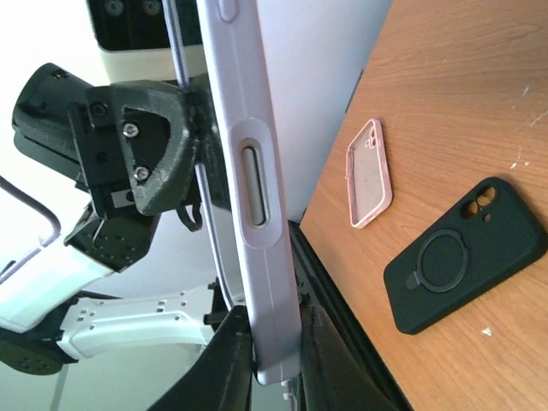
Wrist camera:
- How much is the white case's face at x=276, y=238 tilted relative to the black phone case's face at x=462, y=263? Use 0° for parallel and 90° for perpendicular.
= 88 degrees
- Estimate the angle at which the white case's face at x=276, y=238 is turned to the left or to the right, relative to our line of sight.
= to the right by 11 degrees
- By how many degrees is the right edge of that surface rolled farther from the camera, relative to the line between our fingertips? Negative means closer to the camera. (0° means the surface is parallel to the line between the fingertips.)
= 11
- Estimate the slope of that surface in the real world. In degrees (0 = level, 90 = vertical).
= 88 degrees
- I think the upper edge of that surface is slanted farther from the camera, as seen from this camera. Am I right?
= no
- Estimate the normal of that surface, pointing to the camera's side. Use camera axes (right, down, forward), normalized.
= (0.17, 0.22, -0.96)
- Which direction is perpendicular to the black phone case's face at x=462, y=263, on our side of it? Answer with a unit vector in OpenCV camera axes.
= (-0.92, -0.28, -0.27)
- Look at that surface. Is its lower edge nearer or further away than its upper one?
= nearer
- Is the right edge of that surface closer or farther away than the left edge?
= closer
